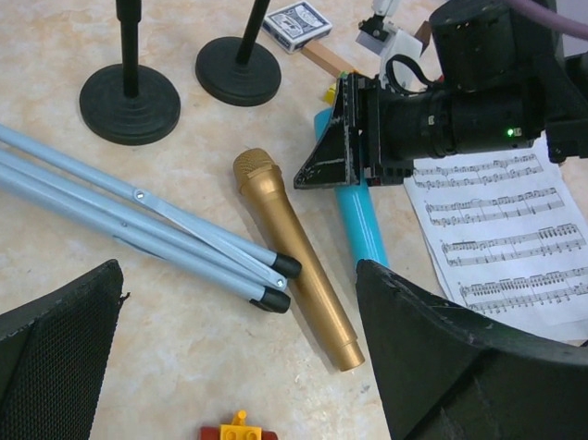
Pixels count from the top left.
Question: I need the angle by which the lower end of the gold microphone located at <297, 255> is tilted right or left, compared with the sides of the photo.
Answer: 26° right

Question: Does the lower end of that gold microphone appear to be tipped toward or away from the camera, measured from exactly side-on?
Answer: Toward the camera

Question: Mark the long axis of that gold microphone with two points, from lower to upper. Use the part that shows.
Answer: <352, 367> and <245, 151>

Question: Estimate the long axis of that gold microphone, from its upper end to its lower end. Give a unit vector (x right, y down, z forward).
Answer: [0.44, 0.87, -0.21]

